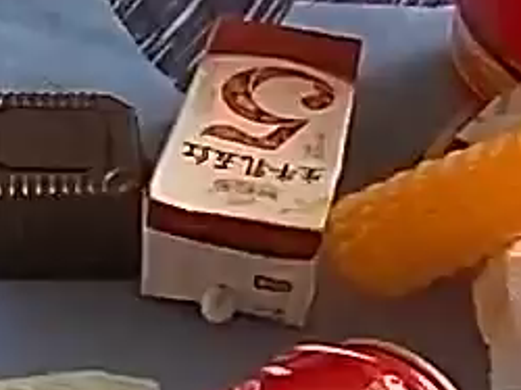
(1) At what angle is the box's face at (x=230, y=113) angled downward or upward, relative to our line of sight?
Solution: up by 56 deg
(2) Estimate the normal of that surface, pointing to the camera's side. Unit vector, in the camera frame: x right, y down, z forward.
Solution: [0.11, -0.79, -0.61]
